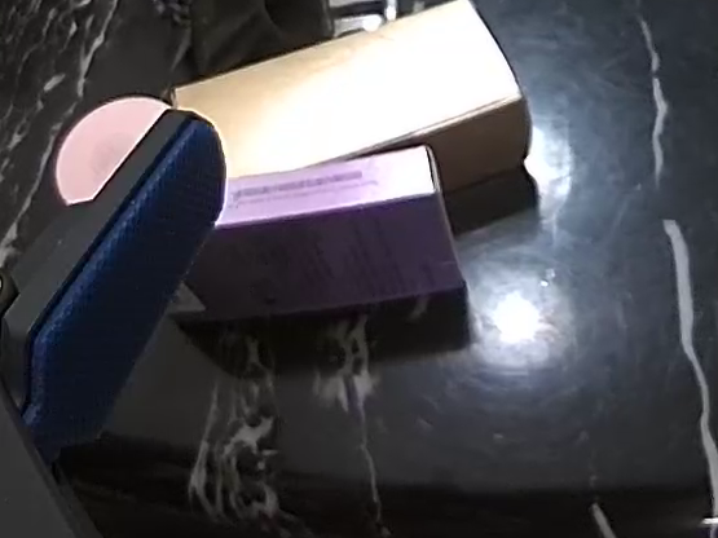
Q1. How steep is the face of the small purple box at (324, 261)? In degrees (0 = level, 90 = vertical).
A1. 86°

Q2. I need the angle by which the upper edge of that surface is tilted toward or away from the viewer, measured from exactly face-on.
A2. 58° toward

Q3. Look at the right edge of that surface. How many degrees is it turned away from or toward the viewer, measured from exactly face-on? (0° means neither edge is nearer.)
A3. 3° away

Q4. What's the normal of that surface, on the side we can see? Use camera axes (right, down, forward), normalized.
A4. (0.06, 0.85, -0.52)

